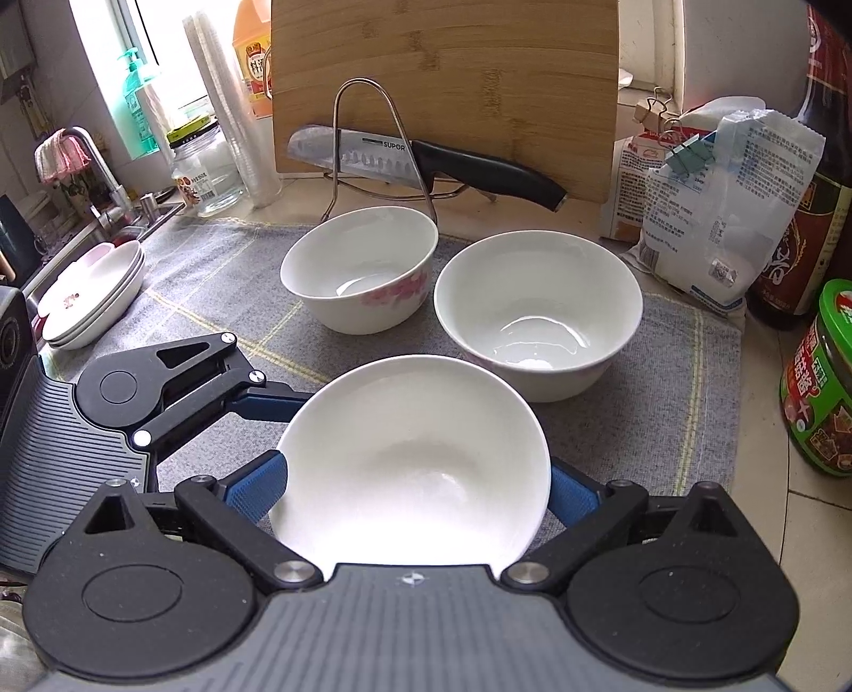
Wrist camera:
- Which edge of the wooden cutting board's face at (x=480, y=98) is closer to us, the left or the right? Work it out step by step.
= Normal (right, down, forward): x=-0.51, y=0.43, z=-0.74
Result: Right.
